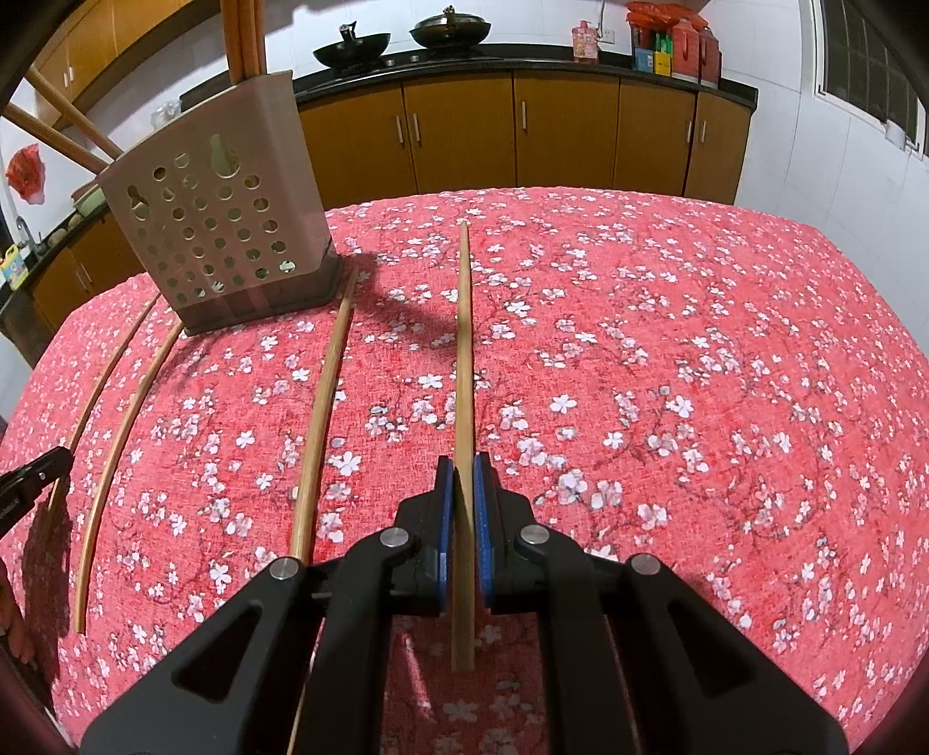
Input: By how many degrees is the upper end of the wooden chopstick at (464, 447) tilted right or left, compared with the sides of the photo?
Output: 0°
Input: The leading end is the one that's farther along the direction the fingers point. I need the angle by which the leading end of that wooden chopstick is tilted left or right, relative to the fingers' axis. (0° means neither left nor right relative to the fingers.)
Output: 0°
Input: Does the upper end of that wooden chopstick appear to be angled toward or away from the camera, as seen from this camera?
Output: away from the camera
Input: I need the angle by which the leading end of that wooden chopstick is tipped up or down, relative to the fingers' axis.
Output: 34° up
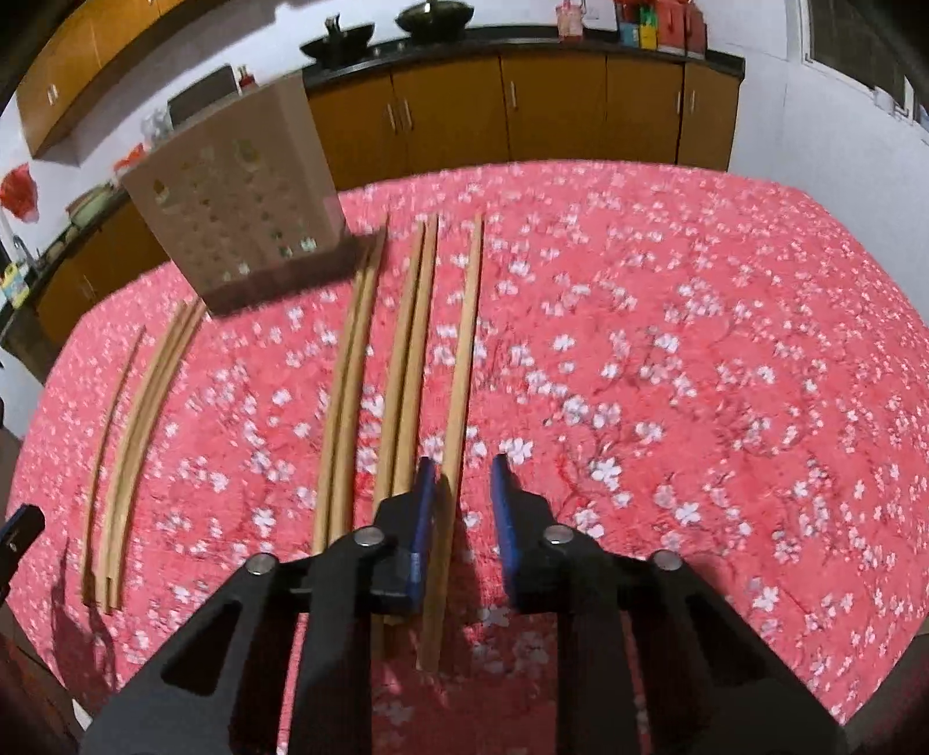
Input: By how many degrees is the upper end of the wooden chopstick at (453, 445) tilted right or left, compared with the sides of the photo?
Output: 7° right
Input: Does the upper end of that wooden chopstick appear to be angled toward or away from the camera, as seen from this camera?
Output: away from the camera
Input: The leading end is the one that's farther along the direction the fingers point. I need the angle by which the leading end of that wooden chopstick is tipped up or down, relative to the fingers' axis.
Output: 39° up
